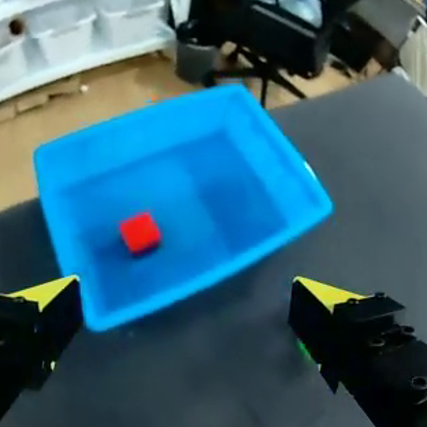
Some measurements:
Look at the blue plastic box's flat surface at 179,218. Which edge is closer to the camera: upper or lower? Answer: the lower edge
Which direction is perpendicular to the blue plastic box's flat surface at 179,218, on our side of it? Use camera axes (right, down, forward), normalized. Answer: x=0.20, y=-0.36, z=-0.91
